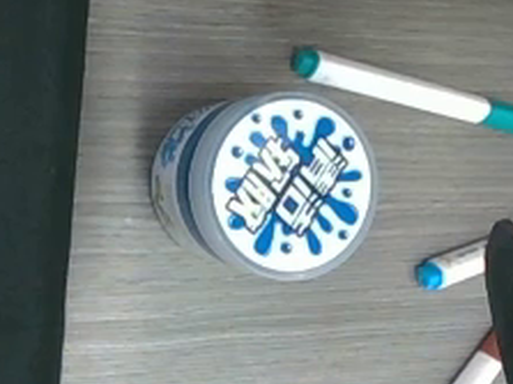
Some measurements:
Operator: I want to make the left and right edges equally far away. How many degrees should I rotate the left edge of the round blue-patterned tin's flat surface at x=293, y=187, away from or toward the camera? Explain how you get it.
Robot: Normal (right, down, forward): [0.36, 0.03, -0.93]
Result: Turn it away from the camera by 23 degrees
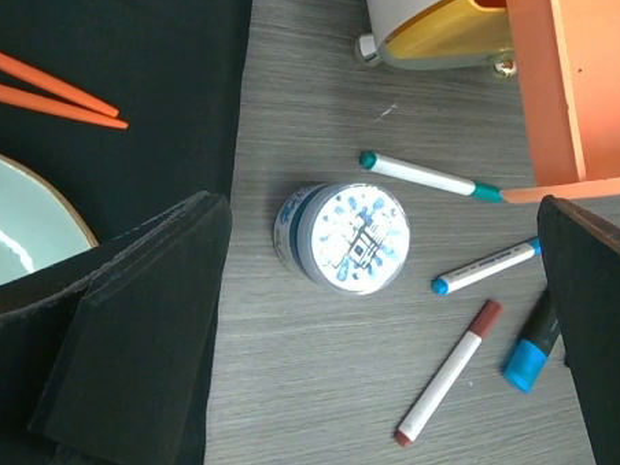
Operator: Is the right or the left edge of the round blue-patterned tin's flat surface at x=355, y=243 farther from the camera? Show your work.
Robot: Normal (right, down, forward): [0.32, 0.06, -0.95]
Result: Right
